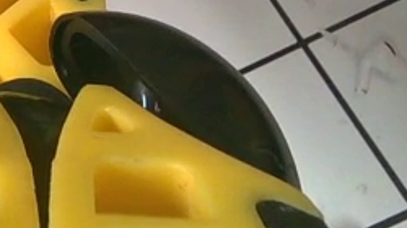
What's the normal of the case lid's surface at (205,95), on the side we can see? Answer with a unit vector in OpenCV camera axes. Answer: (0.24, -0.45, -0.86)
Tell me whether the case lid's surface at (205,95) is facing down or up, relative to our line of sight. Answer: Up.
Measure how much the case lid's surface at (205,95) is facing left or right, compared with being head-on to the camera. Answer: Right by 16°.
